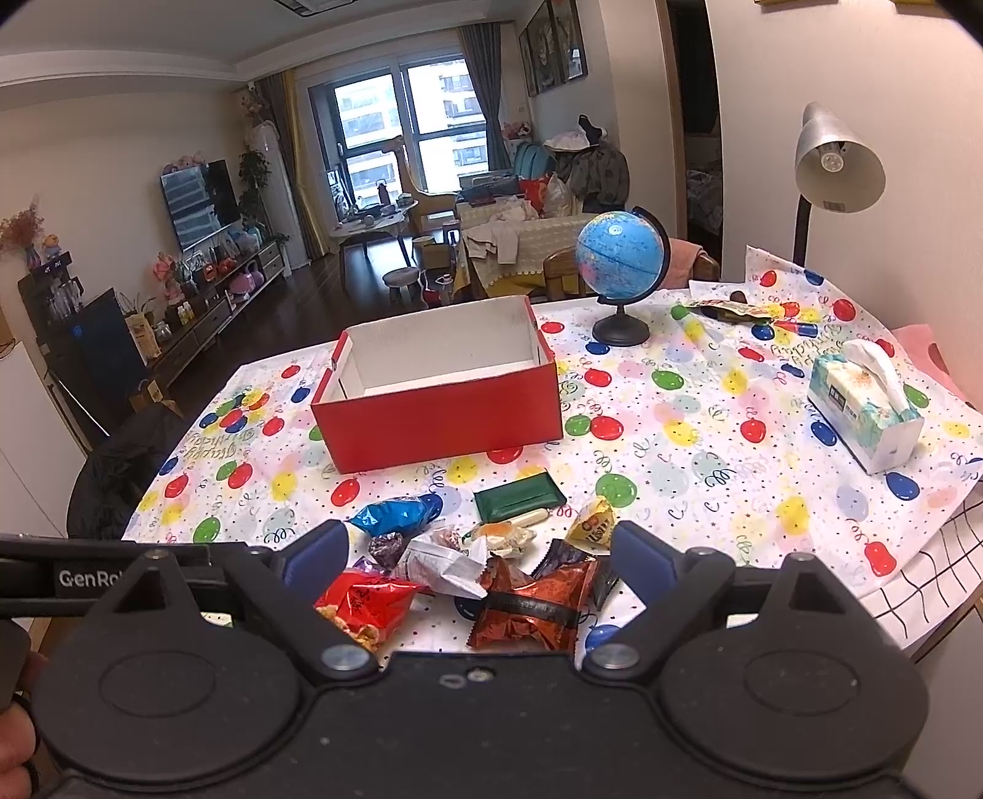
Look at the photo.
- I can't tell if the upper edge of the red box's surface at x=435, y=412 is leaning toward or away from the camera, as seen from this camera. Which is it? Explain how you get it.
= Normal (right, down, forward): [0.09, 0.60, -0.79]
Result: toward
